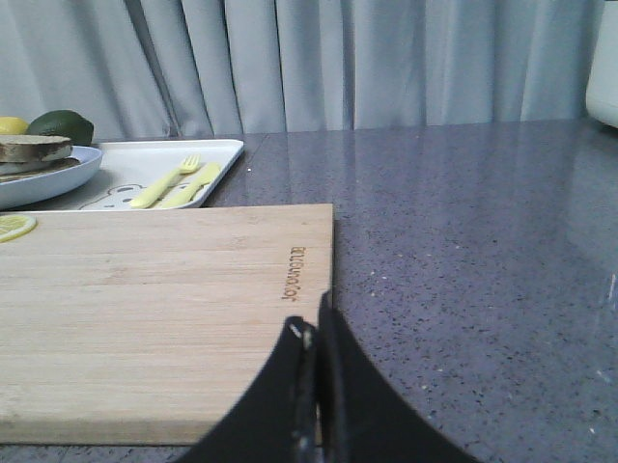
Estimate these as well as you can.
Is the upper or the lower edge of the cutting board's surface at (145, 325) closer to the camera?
The lower edge.

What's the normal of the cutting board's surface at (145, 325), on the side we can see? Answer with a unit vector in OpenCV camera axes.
[-0.06, -0.90, -0.42]

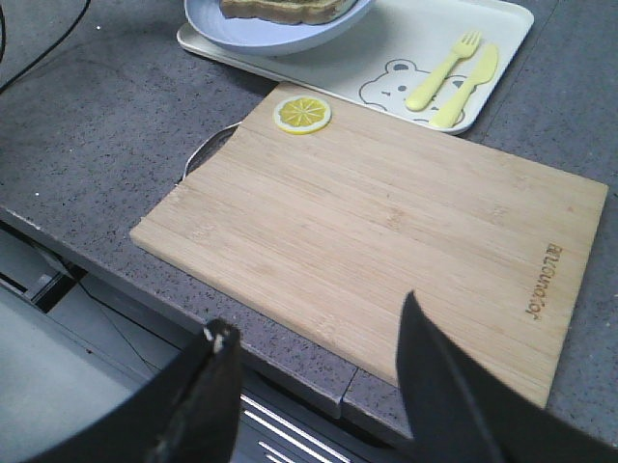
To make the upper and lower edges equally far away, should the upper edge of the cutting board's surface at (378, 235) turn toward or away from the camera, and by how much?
Turn it 36° toward the camera.

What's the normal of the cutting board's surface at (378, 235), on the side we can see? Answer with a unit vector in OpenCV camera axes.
[-0.05, -0.60, -0.80]

